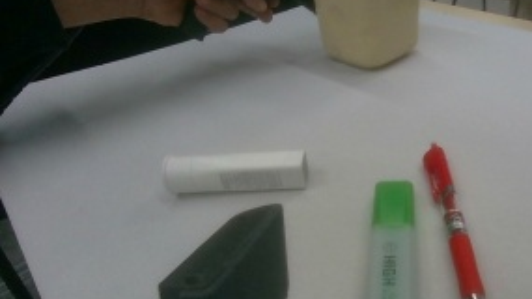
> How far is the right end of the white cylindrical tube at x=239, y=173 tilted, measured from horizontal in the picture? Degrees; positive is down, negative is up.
-2
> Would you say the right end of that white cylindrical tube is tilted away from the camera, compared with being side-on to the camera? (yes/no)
no
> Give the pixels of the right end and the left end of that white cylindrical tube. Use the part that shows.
x=307, y=170 and x=163, y=176
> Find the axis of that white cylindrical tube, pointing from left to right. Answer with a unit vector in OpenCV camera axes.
x=0.97, y=-0.06, z=-0.25
